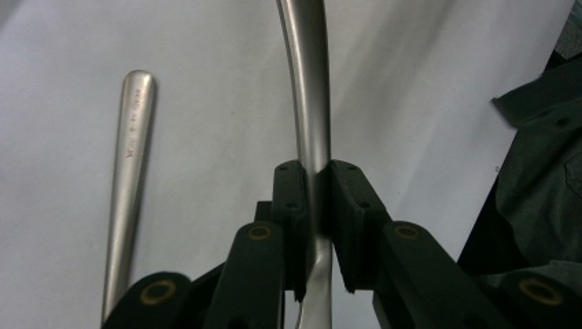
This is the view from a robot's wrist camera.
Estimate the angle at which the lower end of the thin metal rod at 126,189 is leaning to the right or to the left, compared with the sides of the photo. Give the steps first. Ends: lower 112,320; upper 139,70
Result: Left by 6 deg
